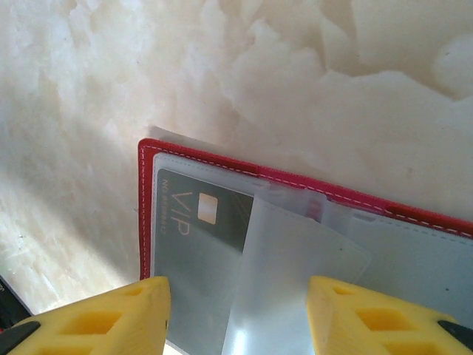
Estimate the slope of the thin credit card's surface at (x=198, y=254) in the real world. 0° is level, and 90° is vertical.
3°
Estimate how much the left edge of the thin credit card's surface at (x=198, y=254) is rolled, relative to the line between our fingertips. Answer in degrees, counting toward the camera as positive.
-34
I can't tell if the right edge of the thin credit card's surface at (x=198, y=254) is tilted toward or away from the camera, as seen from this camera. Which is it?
toward
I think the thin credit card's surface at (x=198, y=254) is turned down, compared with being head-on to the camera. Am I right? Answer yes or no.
yes
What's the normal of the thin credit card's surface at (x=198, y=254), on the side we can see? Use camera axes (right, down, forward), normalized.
x=-0.56, y=0.18, z=-0.81
